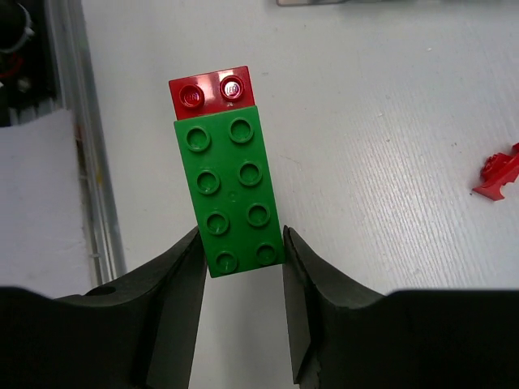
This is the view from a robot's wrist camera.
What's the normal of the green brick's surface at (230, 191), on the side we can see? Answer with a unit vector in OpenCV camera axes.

[0.07, 0.16, -0.99]

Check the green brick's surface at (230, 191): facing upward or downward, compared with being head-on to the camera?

downward

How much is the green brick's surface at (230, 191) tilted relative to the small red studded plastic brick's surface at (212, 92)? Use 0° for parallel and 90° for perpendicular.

8 degrees

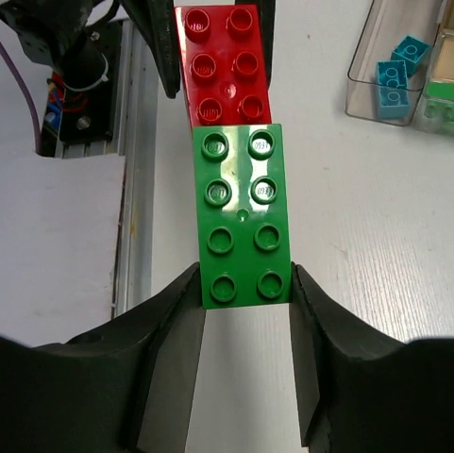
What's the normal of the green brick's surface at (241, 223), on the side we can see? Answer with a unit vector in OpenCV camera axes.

[-0.03, -0.09, -1.00]

